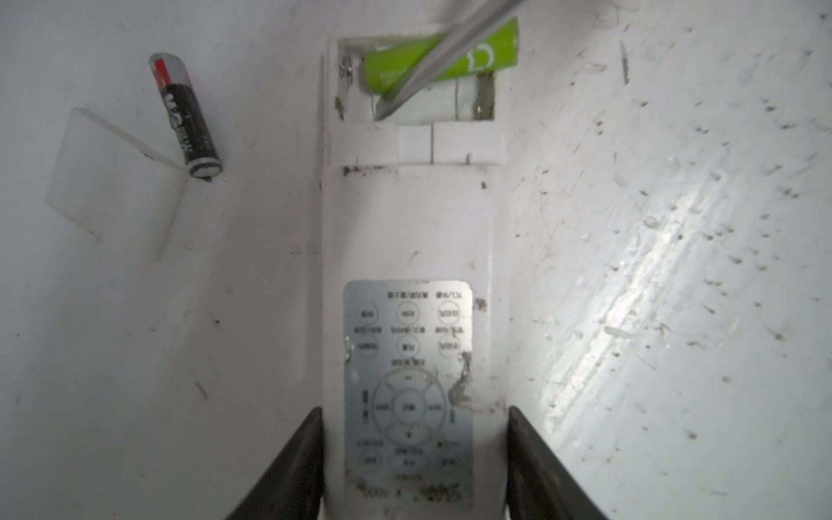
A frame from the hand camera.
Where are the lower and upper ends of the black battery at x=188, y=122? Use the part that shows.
x=208, y=181 and x=163, y=53
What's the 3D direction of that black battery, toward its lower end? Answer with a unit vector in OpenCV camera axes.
[0.36, 0.93, 0.02]
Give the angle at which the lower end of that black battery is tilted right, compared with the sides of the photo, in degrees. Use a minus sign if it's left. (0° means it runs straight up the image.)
19
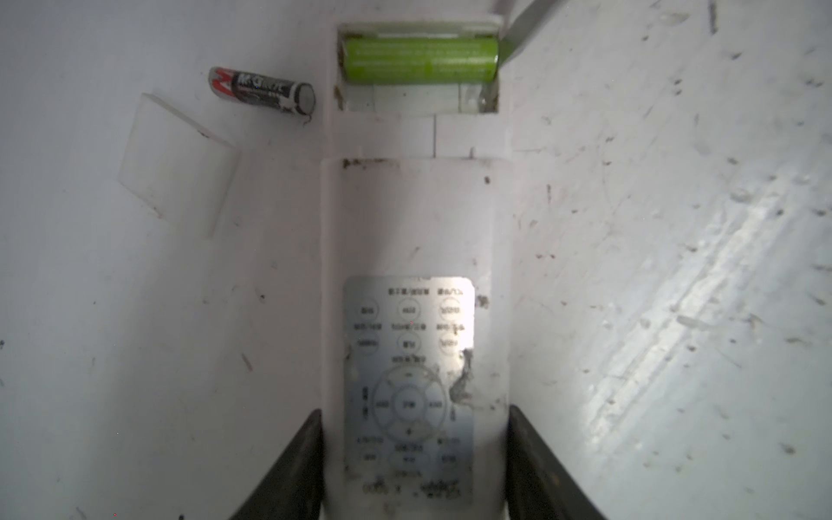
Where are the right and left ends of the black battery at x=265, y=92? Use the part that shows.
x=315, y=103 and x=208, y=79
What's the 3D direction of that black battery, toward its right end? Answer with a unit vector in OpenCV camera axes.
[0.92, 0.30, -0.24]
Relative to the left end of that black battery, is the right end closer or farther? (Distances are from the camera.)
Closer
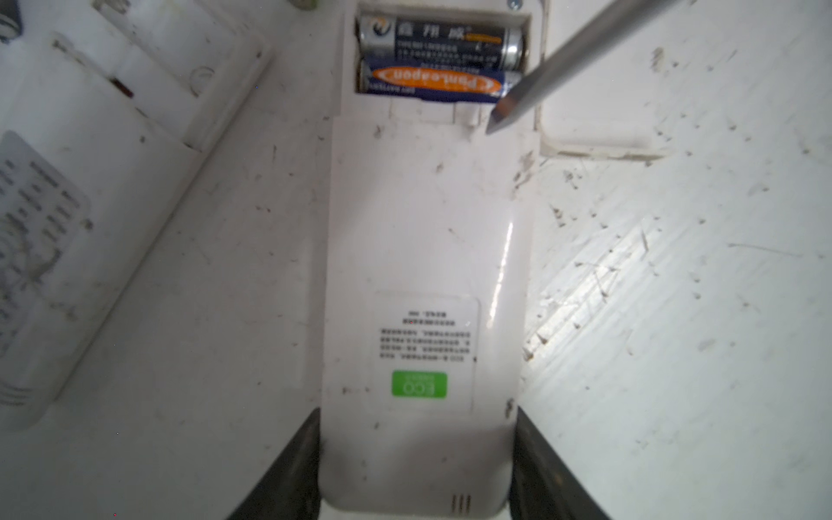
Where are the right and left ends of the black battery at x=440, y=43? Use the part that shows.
x=523, y=52 and x=358, y=34
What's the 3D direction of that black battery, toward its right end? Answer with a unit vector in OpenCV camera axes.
[0.99, 0.12, -0.01]
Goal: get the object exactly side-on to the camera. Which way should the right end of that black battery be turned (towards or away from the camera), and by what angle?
0°
